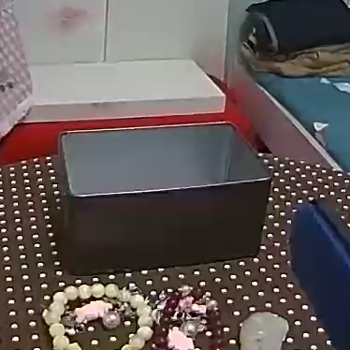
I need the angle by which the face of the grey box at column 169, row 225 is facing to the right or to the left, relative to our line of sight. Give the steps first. Normal (right, down, forward): [0.25, 0.51, -0.82]
Result: 17 degrees to the right
